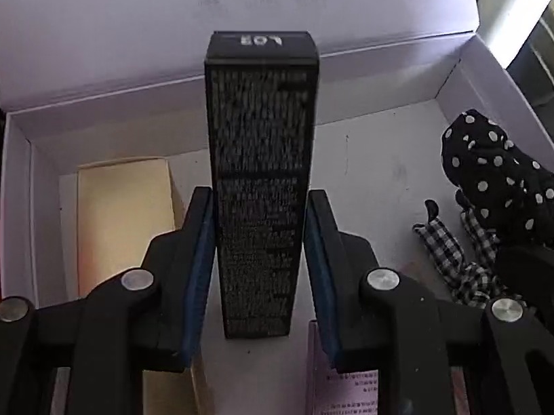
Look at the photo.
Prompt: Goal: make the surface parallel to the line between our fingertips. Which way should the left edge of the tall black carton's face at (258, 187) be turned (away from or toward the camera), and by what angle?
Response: Turn it 1 degree away from the camera

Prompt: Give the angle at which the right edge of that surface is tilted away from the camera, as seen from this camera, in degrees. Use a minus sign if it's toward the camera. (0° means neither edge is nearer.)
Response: 2

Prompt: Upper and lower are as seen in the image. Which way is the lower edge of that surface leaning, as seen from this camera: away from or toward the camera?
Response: Away

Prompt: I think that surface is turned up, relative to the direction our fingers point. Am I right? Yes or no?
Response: No

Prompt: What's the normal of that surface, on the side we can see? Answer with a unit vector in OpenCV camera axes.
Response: (0.07, 0.70, -0.71)

